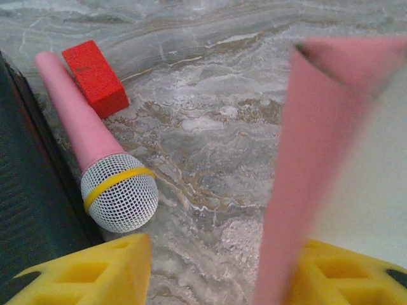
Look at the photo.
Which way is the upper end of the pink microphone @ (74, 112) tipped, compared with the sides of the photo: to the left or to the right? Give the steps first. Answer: Ends: upper (40, 52); lower (104, 162)
Result: left
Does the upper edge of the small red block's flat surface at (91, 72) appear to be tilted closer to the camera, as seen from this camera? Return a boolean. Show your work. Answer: Normal (right, down, forward): (0.09, -0.33, -0.94)
Result: false
